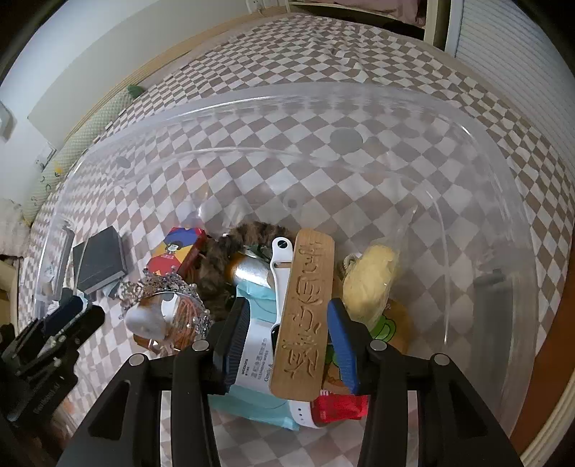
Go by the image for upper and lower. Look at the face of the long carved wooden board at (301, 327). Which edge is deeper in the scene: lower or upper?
Upper.

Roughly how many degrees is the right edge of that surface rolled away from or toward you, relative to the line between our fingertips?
5° away.

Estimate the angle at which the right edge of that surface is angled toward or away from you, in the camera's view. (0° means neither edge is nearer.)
9° away.

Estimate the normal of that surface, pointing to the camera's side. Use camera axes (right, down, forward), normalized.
x=0.09, y=-0.62, z=-0.78

